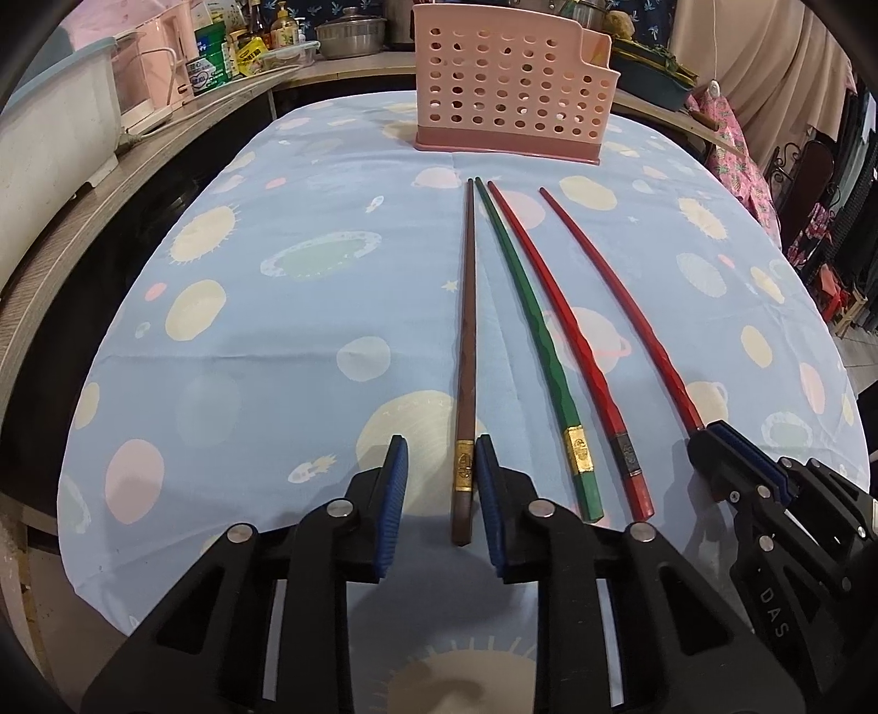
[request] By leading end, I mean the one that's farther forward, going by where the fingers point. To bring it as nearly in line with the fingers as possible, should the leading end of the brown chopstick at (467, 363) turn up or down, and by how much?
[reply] turn it 42 degrees down
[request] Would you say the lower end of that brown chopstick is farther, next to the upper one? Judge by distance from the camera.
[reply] no
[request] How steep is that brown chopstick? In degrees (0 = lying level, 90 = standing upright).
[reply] 1 degree
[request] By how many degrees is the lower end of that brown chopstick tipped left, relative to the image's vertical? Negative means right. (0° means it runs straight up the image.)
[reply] 2
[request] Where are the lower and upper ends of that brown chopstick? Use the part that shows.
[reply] (459, 546) and (469, 179)
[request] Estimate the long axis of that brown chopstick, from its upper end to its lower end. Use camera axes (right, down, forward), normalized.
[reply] (-0.07, 0.84, -0.54)
